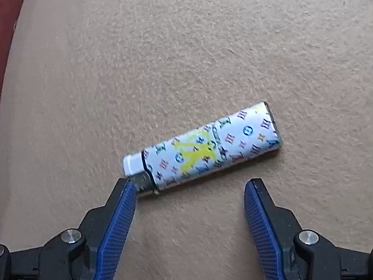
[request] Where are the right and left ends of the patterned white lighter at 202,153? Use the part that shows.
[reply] 275,123 and 127,181
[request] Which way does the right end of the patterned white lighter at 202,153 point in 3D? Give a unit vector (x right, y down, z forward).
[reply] [0.87, -0.36, -0.33]
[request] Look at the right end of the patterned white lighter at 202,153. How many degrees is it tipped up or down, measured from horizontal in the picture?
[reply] up by 21°
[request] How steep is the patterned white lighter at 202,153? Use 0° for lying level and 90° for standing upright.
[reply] 0°
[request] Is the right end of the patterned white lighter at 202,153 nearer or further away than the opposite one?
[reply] nearer
